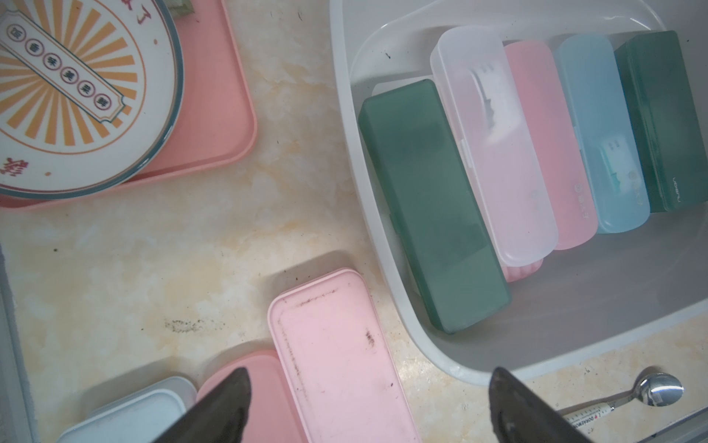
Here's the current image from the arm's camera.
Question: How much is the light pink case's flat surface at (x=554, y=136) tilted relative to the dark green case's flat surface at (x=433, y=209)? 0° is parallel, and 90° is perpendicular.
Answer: 2°.

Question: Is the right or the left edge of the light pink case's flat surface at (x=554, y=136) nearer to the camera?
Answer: The left edge.

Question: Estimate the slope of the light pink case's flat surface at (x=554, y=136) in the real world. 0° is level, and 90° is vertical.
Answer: 2°.

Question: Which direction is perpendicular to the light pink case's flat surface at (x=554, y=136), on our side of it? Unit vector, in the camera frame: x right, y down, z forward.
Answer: (0.12, -0.07, -0.99)

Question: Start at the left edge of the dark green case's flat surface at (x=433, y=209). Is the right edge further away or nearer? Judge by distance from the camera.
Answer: Further away.

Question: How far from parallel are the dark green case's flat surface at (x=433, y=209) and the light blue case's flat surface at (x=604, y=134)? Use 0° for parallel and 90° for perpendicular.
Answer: 3°.

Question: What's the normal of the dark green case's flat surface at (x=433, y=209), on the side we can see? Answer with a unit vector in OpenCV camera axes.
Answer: (0.10, -0.09, -0.99)

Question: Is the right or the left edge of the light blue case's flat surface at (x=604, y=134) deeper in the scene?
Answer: The right edge.

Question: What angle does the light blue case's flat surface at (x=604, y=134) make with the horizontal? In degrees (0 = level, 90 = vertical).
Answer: 3°.

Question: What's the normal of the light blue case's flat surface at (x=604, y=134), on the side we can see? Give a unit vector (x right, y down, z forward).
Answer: (0.10, -0.04, -0.99)

